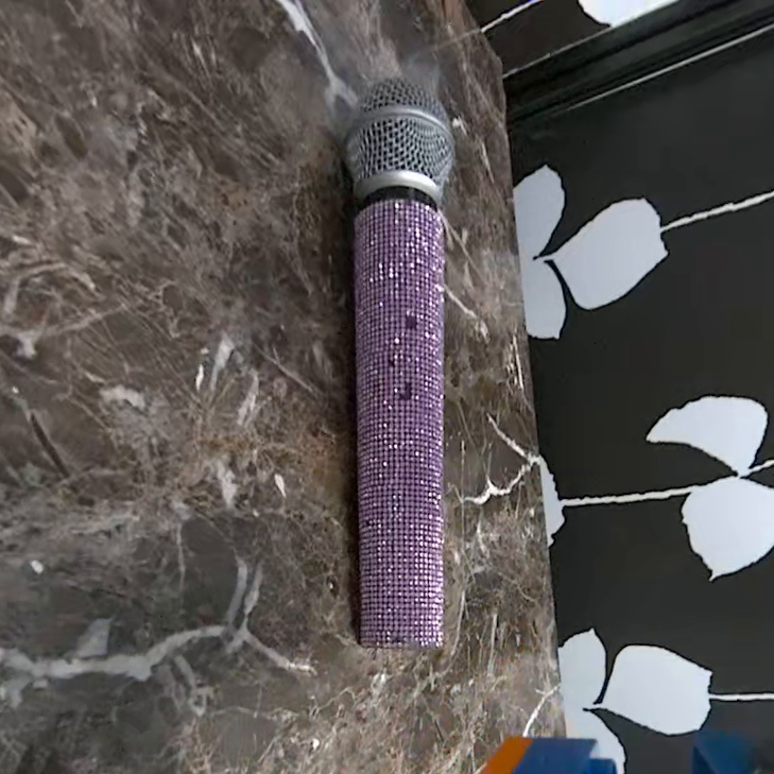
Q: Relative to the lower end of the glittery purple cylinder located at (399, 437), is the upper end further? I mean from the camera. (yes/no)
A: Yes
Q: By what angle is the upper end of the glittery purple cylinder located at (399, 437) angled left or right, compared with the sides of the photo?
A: Left by 1 degree
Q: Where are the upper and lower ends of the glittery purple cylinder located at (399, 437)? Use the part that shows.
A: (396, 198) and (401, 647)
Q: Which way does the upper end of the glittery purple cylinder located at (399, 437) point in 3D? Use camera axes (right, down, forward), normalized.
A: [-0.01, -0.95, 0.31]
